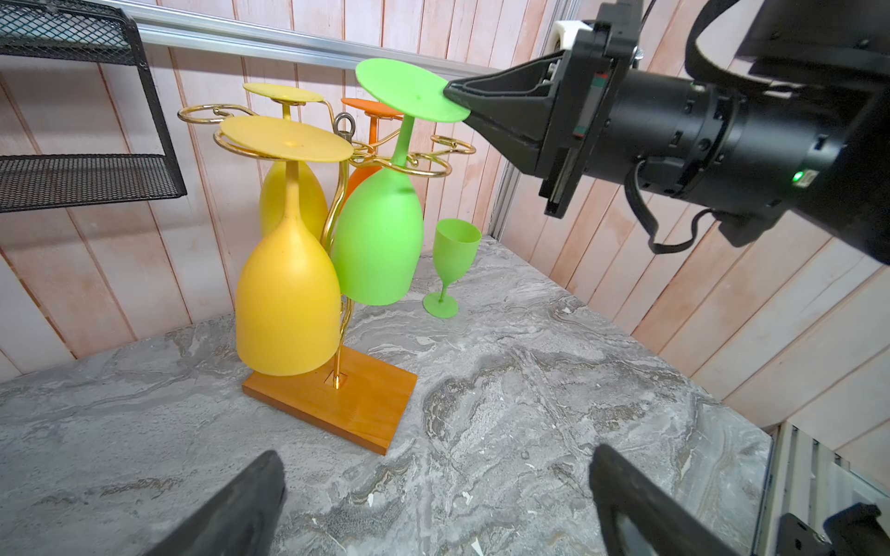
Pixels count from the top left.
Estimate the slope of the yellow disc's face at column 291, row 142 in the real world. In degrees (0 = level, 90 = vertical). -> 8 degrees.
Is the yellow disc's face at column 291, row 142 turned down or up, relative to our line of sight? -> Up.
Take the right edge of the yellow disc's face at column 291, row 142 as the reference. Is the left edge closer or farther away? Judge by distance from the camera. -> Closer.
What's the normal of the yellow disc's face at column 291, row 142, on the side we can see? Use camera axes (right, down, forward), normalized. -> (0.31, -0.80, -0.51)
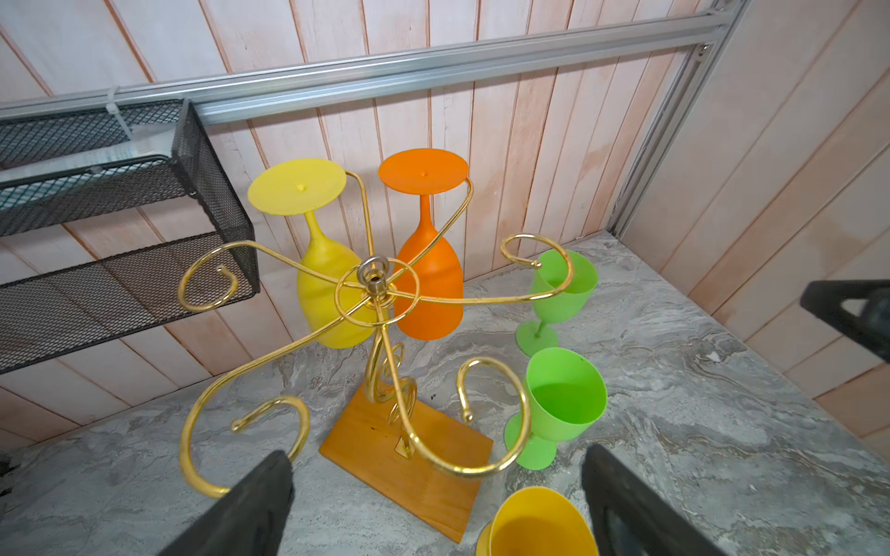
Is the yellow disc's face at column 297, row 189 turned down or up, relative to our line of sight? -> Up.
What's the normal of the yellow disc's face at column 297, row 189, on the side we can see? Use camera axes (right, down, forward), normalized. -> (0.01, -0.68, -0.73)
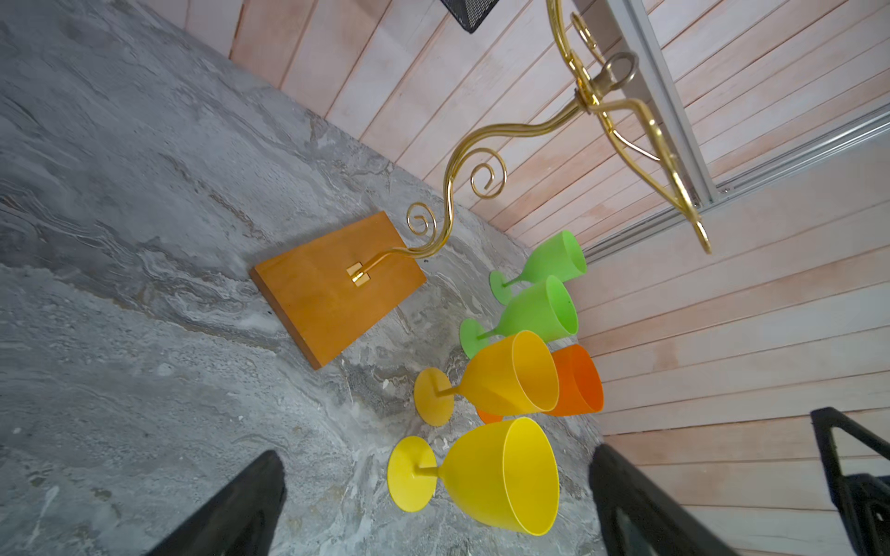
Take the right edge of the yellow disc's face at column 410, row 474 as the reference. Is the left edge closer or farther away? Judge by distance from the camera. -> Closer.
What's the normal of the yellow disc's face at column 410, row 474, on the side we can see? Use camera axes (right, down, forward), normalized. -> (0.67, -0.39, -0.63)
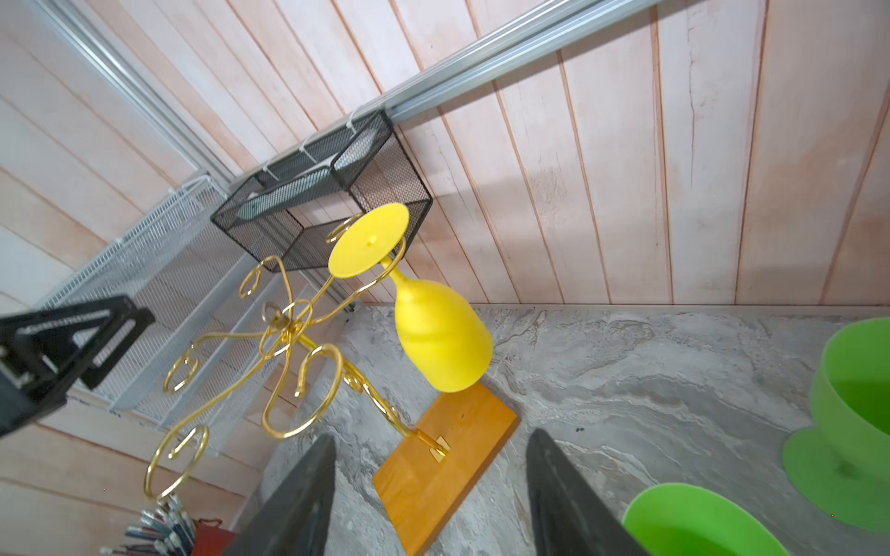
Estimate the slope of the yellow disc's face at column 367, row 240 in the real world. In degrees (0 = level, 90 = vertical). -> 3 degrees.
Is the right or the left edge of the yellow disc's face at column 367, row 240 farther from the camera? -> The left edge.
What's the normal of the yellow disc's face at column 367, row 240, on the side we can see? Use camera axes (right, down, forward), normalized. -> (-0.41, -0.65, -0.64)
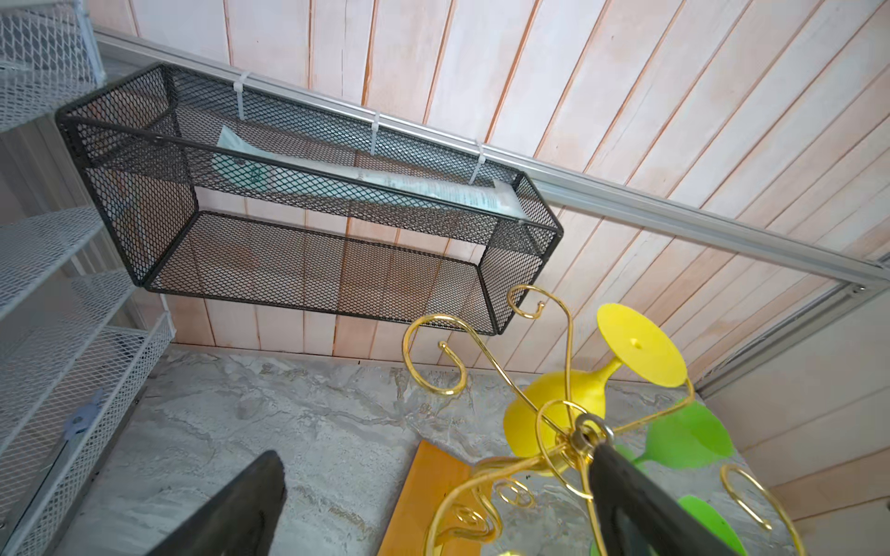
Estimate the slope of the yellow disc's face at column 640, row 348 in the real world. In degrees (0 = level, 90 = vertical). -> 3 degrees.
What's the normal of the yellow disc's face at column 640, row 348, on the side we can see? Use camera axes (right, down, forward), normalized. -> (0.34, -0.70, -0.63)
